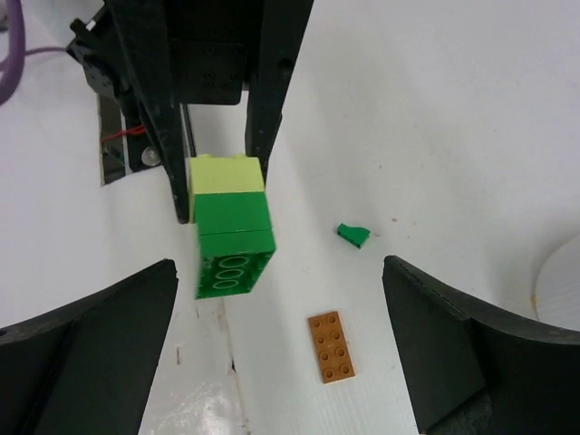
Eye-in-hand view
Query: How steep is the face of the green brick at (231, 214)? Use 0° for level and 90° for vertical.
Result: 22 degrees.
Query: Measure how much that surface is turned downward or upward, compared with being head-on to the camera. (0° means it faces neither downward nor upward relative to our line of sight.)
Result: Up by 29 degrees.
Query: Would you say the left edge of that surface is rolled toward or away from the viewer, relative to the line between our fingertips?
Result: Toward.
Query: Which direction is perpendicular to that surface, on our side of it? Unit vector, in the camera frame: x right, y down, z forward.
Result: x=0.24, y=-0.48, z=-0.84
